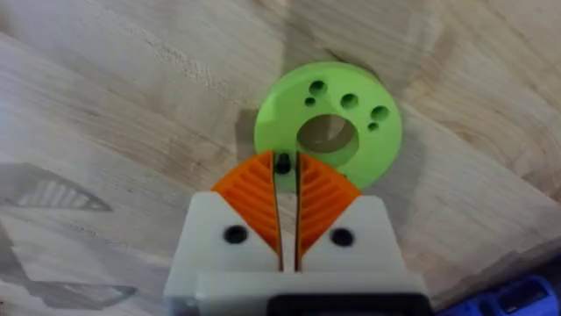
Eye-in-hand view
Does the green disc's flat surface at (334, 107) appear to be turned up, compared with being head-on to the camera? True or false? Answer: false
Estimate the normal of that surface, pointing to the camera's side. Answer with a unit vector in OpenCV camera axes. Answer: [-0.05, 0.52, -0.85]
